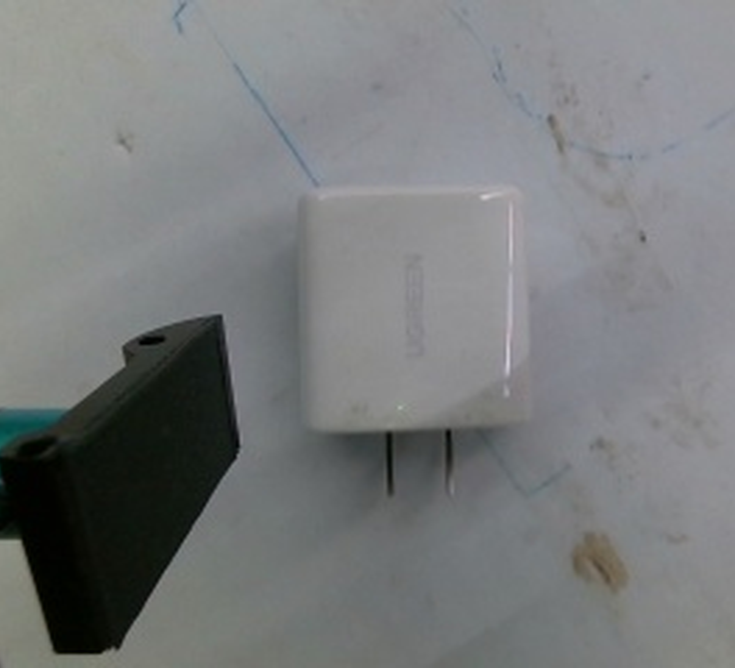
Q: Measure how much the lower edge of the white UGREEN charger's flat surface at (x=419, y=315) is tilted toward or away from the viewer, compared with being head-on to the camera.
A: toward by 4°
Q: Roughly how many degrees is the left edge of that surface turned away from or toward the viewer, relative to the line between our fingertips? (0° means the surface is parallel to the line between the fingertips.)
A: toward by 3°
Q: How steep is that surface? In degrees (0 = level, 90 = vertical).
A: 1°
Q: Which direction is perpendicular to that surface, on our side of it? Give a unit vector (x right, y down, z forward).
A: (-0.09, -0.05, -0.99)
